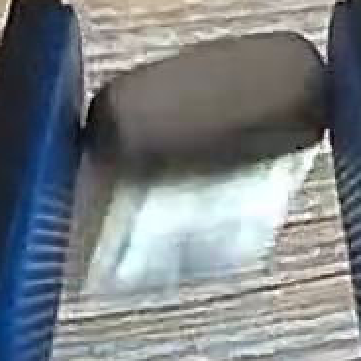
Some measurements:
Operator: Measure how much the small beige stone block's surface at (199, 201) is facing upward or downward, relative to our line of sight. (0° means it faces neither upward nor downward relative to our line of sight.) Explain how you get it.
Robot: Normal (right, down, forward): (0.16, 0.82, -0.54)
Result: 58 degrees downward.
